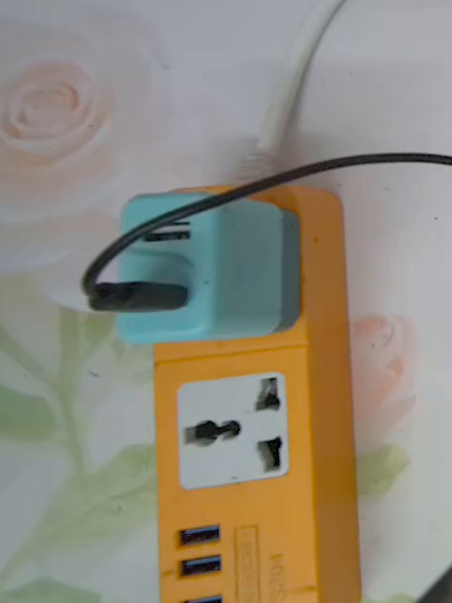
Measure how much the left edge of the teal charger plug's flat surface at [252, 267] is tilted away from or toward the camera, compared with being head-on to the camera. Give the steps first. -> Normal (right, down, forward): x=0.85, y=-0.02, z=-0.53
Result: Toward by 60°.
